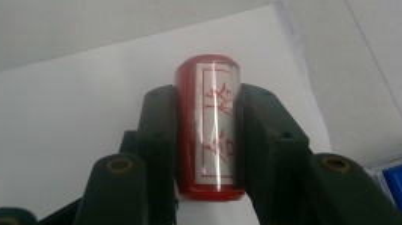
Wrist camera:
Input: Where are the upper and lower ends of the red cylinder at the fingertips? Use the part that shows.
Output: 206,54 and 212,200
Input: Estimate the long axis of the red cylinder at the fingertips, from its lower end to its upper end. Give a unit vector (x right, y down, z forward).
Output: (-0.03, -0.98, 0.21)
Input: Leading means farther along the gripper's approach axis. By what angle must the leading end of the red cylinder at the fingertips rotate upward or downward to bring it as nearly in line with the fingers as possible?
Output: turn it down by 58 degrees
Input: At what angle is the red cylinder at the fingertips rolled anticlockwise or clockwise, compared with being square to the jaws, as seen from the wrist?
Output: anticlockwise by 1 degree
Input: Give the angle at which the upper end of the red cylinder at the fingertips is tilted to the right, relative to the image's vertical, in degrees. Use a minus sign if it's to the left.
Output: -2
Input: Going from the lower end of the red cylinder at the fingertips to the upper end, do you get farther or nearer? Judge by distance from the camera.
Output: farther
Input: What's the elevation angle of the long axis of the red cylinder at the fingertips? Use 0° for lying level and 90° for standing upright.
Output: 1 degree
